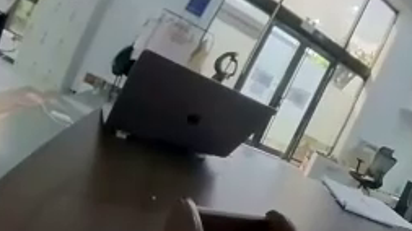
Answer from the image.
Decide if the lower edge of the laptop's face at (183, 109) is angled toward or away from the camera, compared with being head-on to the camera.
away
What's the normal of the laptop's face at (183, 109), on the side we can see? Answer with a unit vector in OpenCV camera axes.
x=0.02, y=0.77, z=-0.64
